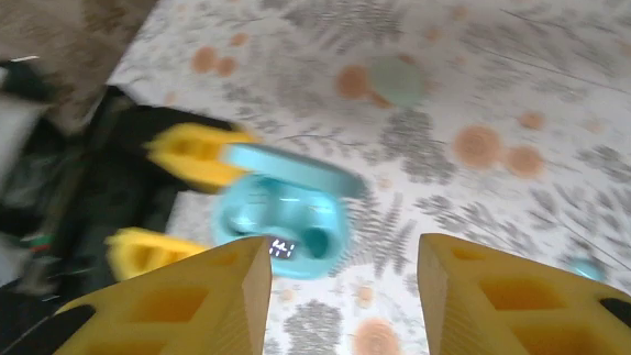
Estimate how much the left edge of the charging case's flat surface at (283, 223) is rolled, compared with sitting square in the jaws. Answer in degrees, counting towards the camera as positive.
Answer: 5
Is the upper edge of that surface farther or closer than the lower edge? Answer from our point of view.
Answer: Farther
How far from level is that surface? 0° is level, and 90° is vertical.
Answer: 27 degrees
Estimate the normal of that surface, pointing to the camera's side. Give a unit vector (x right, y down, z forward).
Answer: (0.03, -0.26, -0.97)
